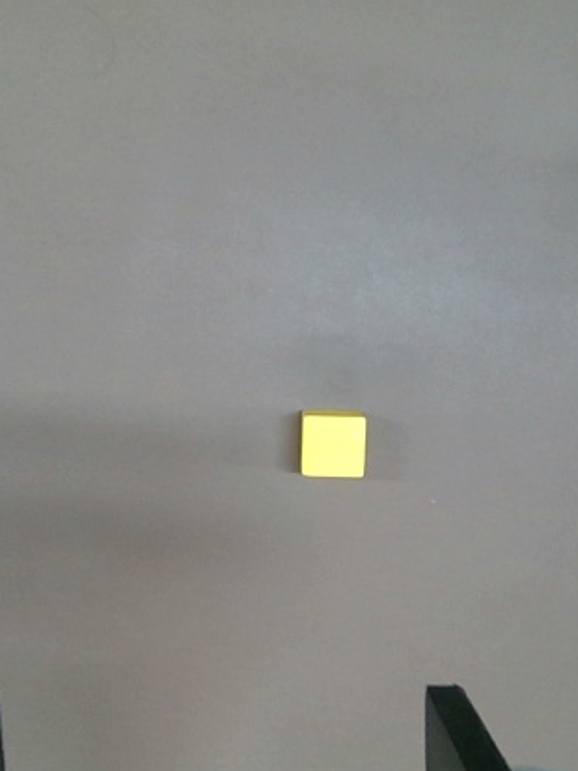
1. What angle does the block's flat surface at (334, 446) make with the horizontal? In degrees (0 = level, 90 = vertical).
8 degrees
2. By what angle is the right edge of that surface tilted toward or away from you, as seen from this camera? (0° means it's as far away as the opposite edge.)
Toward by 1 degree
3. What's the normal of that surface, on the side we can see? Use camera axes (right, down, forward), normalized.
(-0.08, -0.02, -1.00)
